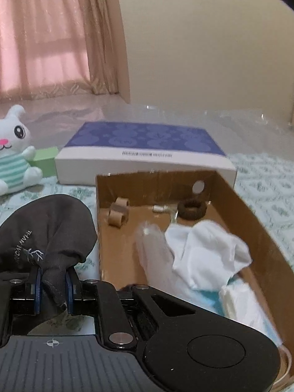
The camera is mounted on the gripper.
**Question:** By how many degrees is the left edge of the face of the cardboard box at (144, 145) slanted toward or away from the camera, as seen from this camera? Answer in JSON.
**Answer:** {"direction": "toward", "degrees": 5}

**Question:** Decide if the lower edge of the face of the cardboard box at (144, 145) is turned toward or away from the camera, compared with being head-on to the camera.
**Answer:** Toward

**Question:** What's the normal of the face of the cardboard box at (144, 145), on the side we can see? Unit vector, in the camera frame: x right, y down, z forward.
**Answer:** x=0.07, y=-0.84, z=-0.54

